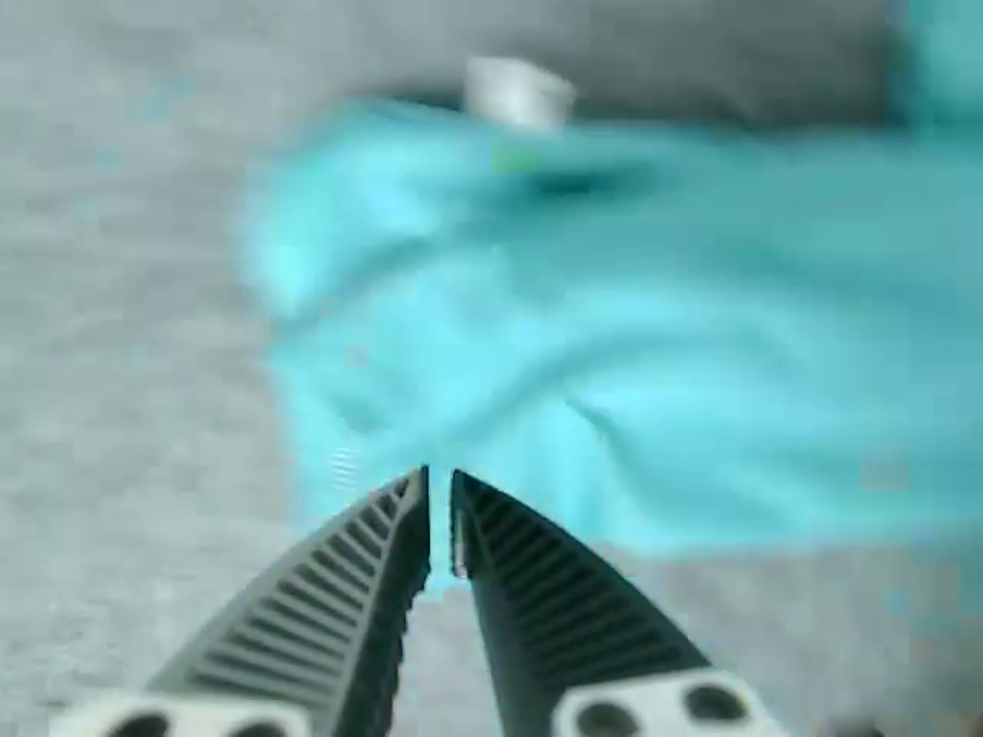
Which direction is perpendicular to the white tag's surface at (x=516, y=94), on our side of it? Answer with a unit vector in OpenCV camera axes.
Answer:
[-0.03, 0.32, -0.95]
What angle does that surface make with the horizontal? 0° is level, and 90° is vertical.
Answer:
1 degree
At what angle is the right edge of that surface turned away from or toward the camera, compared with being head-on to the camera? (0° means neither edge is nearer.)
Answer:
0 degrees
